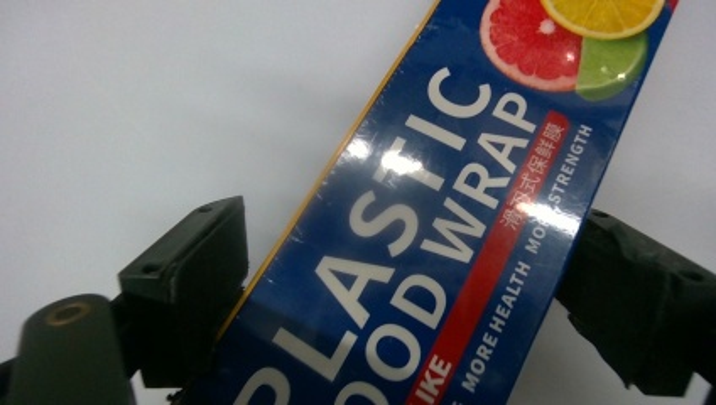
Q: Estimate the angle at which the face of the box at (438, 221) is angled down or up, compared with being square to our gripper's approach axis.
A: 33 degrees up
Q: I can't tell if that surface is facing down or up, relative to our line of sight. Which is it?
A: Up
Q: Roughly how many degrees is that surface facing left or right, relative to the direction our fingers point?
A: 5 degrees left
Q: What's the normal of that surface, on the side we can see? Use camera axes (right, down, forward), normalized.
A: [-0.07, -0.25, -0.96]
